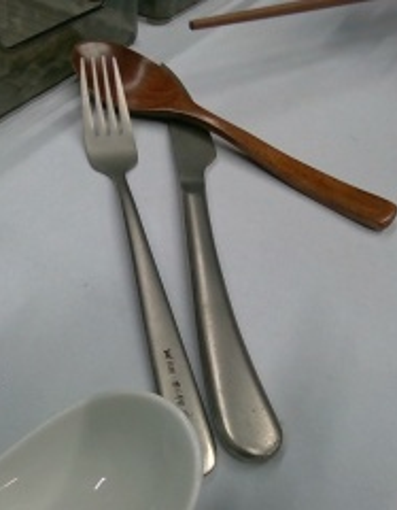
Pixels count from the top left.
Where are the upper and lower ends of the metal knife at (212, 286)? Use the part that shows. (181, 120) and (245, 463)
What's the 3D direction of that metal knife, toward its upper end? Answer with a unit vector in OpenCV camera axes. [-0.13, -0.75, 0.65]
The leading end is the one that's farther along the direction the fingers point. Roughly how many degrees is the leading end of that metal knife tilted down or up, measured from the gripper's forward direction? up by 31°
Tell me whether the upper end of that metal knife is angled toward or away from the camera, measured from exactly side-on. away from the camera
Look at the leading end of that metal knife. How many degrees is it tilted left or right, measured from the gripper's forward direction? left by 6°
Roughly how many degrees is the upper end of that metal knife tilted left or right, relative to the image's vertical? left by 11°
